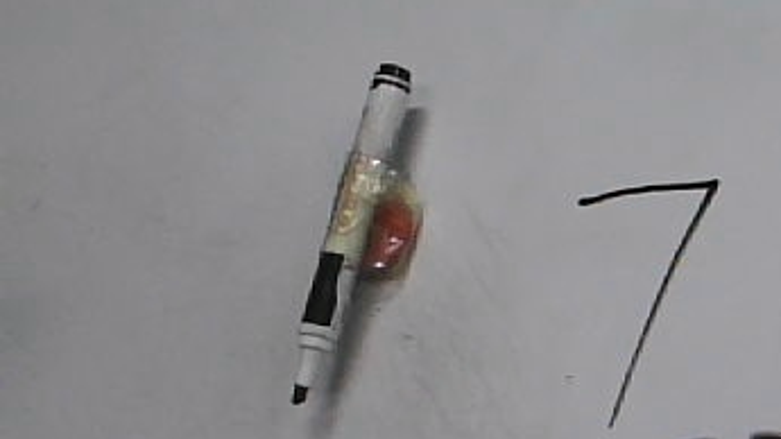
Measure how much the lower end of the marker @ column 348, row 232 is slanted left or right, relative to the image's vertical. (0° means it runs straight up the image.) left by 16°
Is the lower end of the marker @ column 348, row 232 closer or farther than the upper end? closer
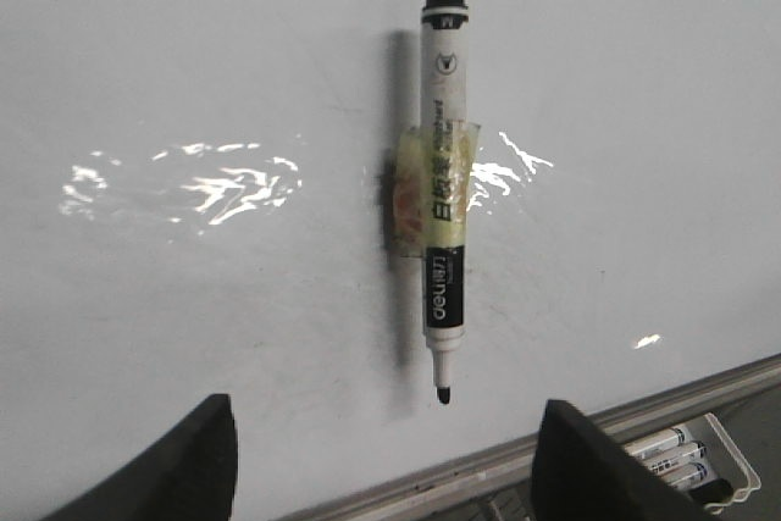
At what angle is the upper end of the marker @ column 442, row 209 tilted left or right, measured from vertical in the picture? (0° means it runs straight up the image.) left by 1°
